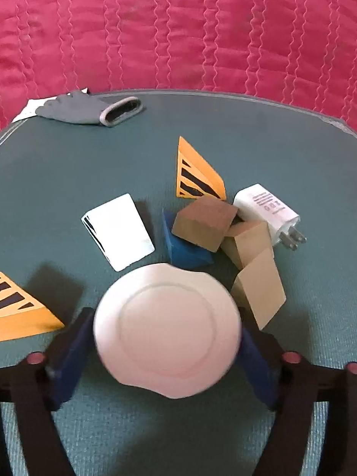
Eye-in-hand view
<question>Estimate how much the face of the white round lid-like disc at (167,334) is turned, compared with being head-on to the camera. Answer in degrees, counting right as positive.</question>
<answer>0</answer>
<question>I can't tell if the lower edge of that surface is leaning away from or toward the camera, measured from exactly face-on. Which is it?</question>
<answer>Toward the camera</answer>
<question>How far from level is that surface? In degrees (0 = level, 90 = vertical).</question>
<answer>8 degrees</answer>
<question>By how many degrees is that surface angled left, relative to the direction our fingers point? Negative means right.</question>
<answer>2</answer>
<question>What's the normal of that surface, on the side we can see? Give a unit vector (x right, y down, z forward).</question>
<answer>(0.04, -0.53, -0.85)</answer>
